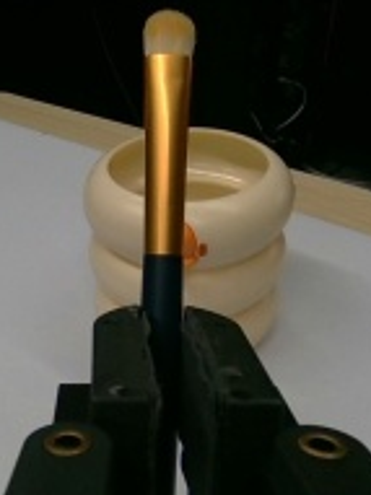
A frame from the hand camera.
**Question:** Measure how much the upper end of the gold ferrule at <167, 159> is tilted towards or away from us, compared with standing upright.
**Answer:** away from us by 33 deg

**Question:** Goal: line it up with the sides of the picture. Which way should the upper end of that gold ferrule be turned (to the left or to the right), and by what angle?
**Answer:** turn it to the left by 2 deg

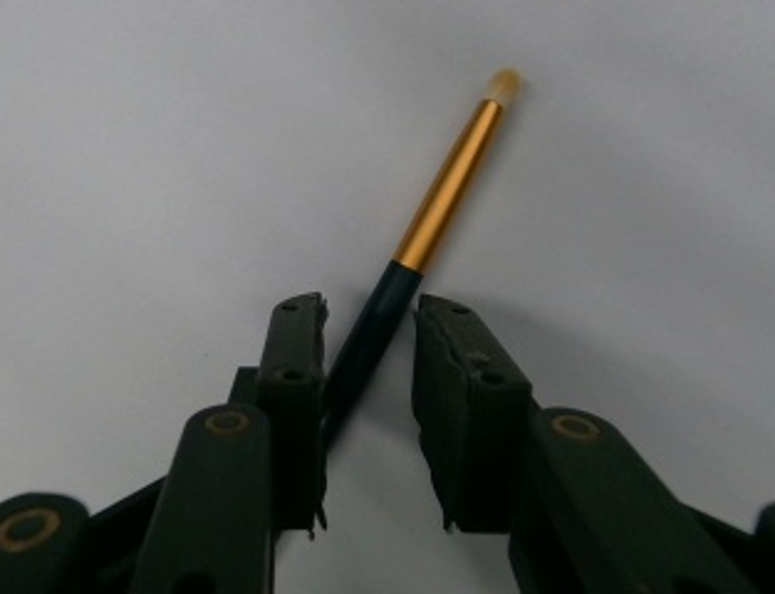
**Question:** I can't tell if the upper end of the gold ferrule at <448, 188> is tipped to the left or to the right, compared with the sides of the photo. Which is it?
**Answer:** to the right

